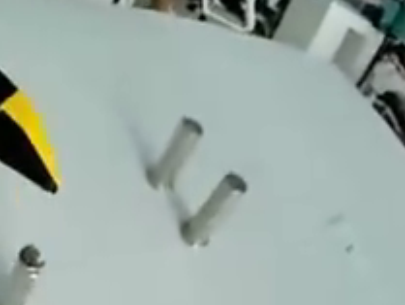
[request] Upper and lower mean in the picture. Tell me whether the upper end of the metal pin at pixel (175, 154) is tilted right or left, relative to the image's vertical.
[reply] right
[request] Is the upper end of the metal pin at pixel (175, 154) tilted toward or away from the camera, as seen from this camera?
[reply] toward the camera
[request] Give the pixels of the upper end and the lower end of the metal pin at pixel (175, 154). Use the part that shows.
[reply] (195, 121) and (154, 187)
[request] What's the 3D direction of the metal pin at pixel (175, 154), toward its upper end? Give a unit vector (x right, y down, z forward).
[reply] x=0.50, y=-0.71, z=-0.50
